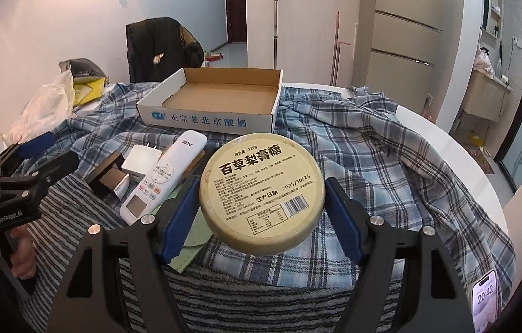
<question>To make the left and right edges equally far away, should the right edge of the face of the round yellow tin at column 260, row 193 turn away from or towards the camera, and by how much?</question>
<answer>turn it 1° away from the camera</answer>
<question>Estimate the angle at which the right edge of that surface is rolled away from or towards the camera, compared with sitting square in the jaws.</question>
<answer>2° towards the camera</answer>
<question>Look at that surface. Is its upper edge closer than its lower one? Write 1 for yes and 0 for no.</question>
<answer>0</answer>
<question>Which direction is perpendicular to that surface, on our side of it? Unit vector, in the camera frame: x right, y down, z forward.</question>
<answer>x=-0.02, y=-0.50, z=-0.87</answer>
